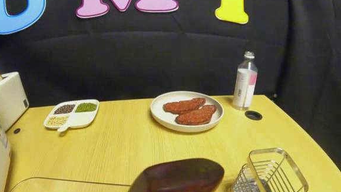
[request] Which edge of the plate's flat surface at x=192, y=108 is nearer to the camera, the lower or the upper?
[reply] Lower.
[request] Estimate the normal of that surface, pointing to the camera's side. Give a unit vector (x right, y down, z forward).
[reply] [-0.02, -0.88, -0.47]
